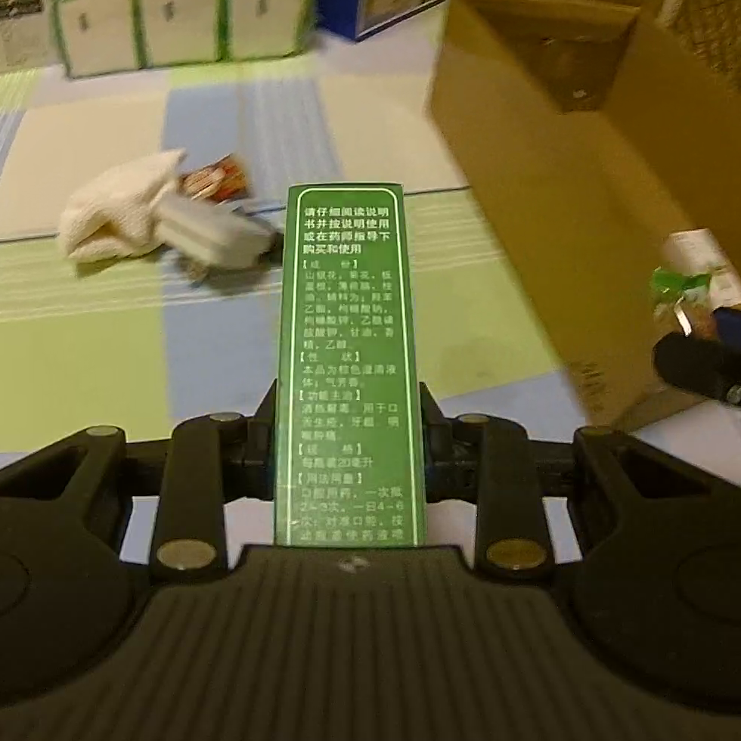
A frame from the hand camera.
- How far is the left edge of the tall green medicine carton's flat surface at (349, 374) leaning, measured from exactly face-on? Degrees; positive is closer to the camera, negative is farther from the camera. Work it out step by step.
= Normal (right, down, forward): (0.05, -0.35, -0.94)
Result: 1
